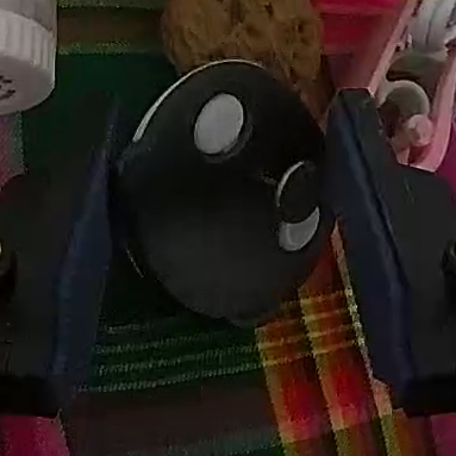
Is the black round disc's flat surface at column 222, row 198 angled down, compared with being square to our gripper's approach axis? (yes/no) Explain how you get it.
Normal (right, down, forward): x=0.47, y=0.25, z=-0.84
Fingers: x=-0.02, y=-0.63, z=0.78
Result: No
